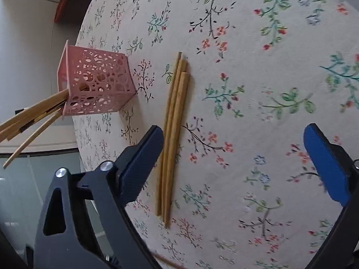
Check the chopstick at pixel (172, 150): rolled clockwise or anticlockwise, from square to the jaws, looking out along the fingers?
clockwise
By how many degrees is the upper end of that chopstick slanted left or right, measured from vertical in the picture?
right by 7°
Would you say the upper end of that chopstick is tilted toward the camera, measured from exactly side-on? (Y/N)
Y
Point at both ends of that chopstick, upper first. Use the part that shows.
(186, 72) and (165, 227)
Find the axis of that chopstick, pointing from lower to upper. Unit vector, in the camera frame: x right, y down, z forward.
(0.16, -0.91, -0.39)
